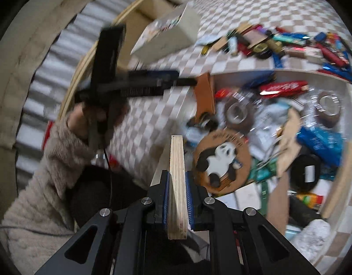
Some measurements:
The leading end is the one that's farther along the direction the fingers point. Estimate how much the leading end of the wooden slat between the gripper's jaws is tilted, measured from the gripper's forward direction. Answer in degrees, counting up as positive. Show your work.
Ends: upper [177, 135]; lower [177, 239]
Axis, lower to upper (right, down, forward): [0.00, -0.69, 0.72]
Fingers: [0.01, -0.24, 0.97]
Result: 30
